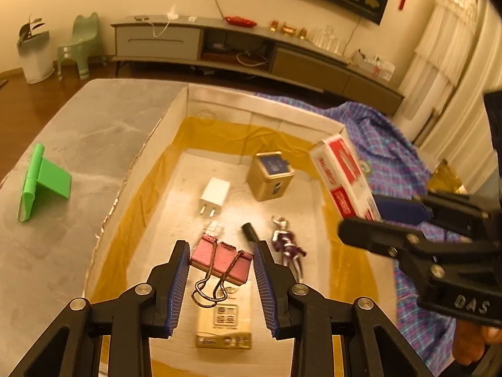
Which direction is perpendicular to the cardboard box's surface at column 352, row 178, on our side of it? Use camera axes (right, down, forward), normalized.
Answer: (0.57, -0.33, -0.75)
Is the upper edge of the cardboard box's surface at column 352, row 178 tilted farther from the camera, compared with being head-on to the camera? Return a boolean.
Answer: true
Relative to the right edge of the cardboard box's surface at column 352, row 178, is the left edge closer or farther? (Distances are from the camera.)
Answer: closer
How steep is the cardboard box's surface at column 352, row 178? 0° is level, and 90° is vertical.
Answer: 25 degrees
